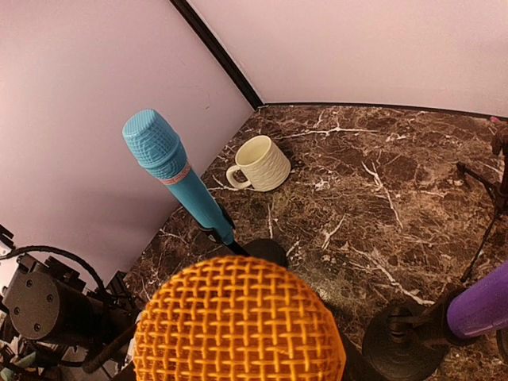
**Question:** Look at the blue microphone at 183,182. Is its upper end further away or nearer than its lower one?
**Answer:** nearer

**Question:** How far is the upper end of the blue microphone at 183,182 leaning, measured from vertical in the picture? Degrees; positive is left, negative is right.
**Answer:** 38

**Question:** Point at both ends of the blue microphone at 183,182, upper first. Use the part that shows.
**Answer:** 132,116 and 236,246

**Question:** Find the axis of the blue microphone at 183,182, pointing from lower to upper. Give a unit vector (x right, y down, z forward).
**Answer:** [-0.25, -0.54, -0.80]

